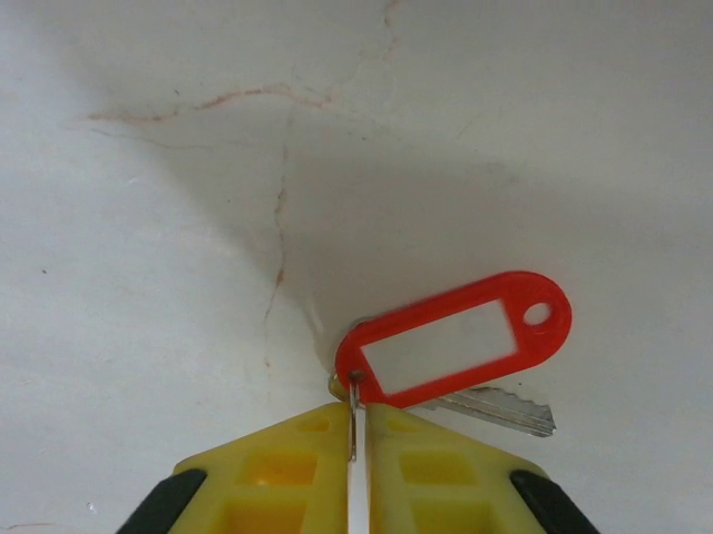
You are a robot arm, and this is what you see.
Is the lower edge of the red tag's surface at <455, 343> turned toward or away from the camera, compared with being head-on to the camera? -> Away
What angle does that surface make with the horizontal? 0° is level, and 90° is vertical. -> 1 degree
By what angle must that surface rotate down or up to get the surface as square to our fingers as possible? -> Turn it 1 degree up
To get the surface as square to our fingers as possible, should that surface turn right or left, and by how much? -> Turn it 3 degrees right
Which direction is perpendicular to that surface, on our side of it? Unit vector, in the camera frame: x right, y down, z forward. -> [-0.06, 0.46, -0.89]
